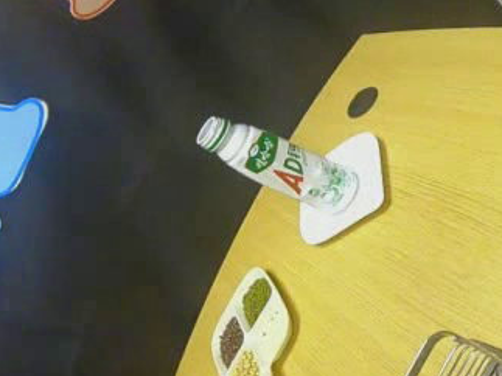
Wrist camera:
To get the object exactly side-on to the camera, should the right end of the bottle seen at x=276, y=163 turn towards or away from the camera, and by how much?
Turn it towards the camera by 14 degrees.
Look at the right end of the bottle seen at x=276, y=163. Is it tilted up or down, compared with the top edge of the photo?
Down.
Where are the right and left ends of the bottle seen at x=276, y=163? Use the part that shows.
x=351, y=200 and x=201, y=127
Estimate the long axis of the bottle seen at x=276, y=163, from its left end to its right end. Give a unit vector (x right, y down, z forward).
[0.86, 0.46, 0.23]
